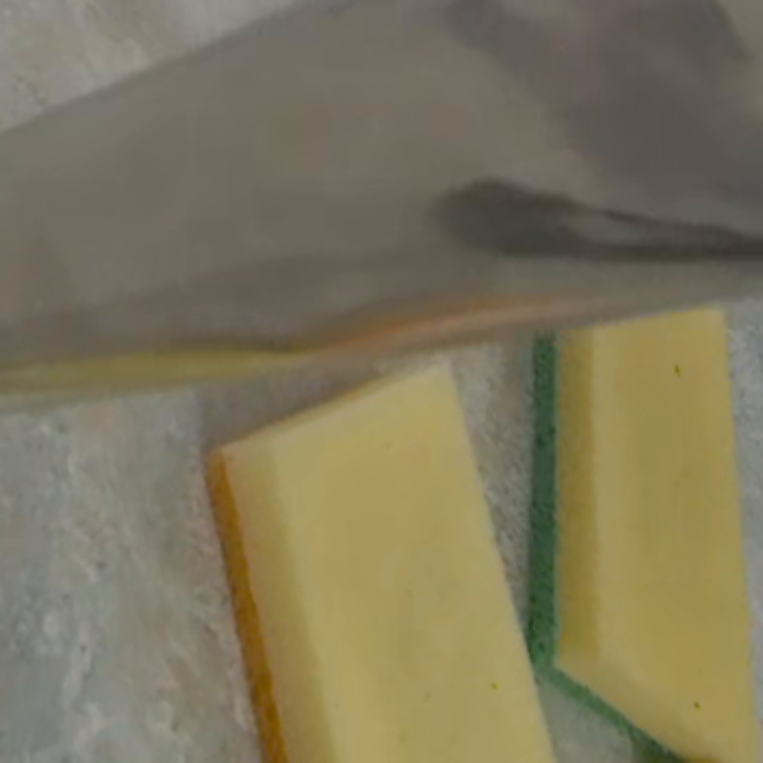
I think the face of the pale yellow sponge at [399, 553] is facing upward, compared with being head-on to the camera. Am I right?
Yep

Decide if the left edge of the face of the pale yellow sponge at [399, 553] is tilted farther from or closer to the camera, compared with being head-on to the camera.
Closer

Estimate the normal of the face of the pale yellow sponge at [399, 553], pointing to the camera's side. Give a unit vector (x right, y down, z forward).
x=0.78, y=-0.16, z=-0.60

